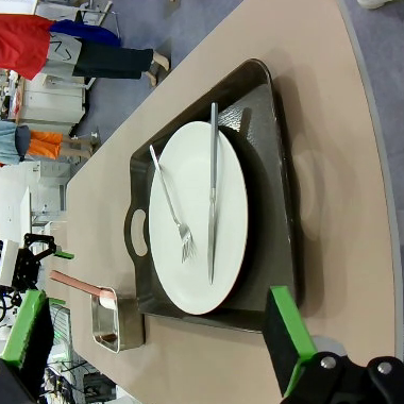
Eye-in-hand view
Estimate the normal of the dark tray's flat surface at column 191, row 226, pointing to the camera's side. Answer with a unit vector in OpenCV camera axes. [-0.81, -0.05, -0.59]
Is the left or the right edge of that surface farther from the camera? Left.
